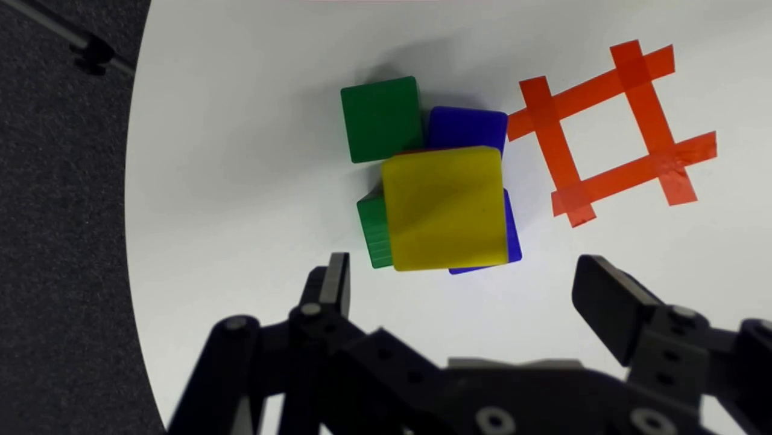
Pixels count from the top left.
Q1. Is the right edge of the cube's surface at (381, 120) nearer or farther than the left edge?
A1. nearer

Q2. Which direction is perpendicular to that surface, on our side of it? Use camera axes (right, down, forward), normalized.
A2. [-0.14, 0.20, -0.97]

